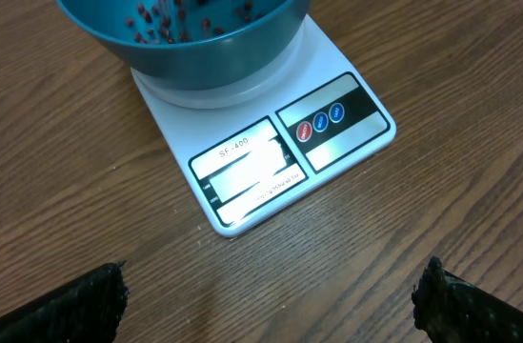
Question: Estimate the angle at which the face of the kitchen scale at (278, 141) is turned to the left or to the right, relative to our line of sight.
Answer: 0 degrees

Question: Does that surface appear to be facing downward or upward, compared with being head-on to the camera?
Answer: up

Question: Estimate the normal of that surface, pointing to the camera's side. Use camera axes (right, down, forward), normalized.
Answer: [-0.05, -0.26, -0.96]

